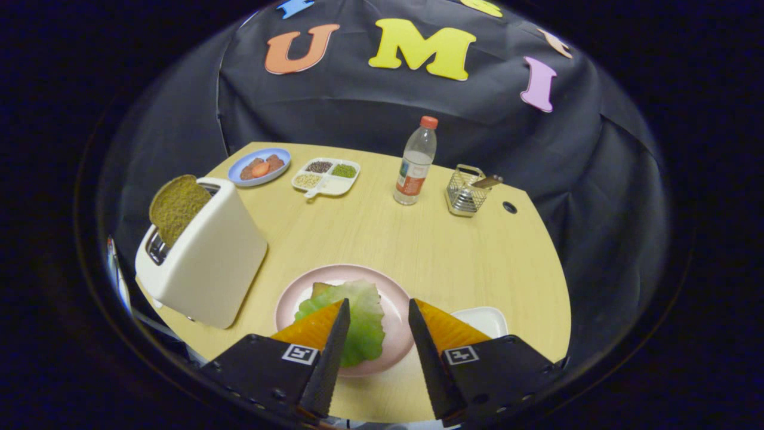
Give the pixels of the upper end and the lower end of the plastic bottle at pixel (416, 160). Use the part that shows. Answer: (429, 116) and (403, 204)
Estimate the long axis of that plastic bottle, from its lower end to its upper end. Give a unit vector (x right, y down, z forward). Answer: [0.15, -0.75, -0.64]
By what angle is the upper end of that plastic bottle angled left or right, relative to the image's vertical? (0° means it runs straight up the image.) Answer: Right by 17°
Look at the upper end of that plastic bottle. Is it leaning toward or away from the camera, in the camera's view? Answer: Toward
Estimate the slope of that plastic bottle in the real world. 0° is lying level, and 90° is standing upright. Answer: 85°
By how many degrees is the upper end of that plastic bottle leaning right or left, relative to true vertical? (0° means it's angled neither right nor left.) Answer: Right by 1°
